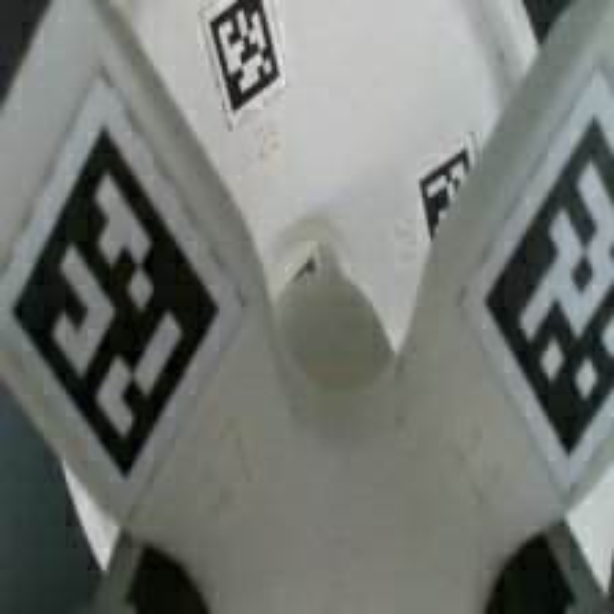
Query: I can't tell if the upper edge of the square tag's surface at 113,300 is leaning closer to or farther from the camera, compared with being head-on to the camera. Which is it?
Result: Closer to the camera.
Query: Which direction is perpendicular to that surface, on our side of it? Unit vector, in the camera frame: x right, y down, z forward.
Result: [0.10, 0.33, -0.94]
